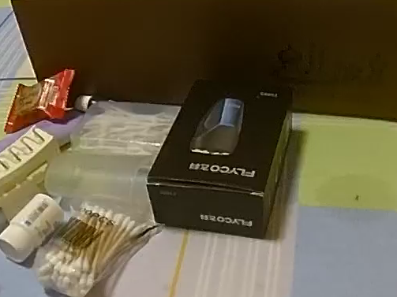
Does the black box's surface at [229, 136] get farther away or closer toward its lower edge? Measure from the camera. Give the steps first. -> Normal (right, down, forward): (-0.08, -0.78, -0.63)
Result: Closer
